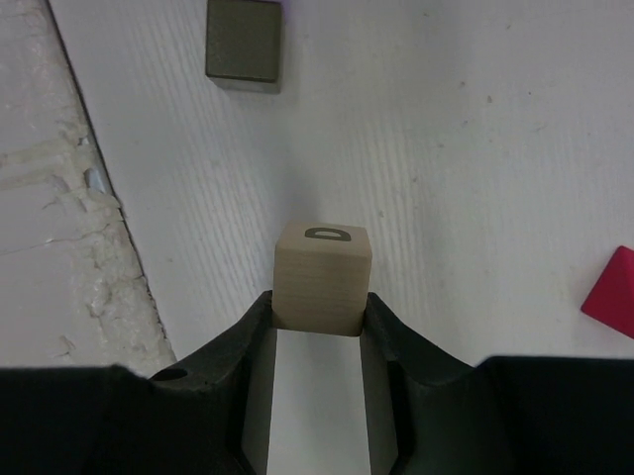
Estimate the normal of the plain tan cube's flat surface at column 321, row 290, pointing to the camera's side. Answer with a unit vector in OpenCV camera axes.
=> (-0.04, 0.27, -0.96)
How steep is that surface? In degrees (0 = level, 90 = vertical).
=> 7 deg
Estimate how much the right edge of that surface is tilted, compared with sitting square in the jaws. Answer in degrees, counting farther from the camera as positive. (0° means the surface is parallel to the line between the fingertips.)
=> -1
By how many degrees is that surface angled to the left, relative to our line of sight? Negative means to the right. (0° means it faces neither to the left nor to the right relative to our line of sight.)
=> 2
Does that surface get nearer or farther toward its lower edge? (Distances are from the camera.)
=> farther
